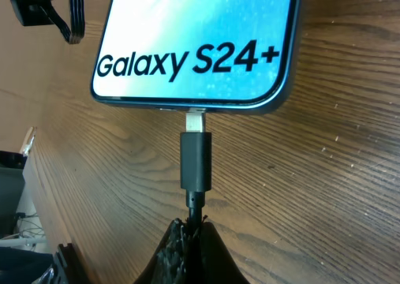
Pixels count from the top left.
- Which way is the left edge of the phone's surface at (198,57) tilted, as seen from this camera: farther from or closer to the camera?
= Farther from the camera
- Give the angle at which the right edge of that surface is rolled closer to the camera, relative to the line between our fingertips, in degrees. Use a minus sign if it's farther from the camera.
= 25
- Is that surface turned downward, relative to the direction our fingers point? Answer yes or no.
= No
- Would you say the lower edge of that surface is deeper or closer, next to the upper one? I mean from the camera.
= Closer
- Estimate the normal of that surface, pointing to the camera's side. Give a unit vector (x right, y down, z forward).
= (-0.42, -0.19, -0.89)
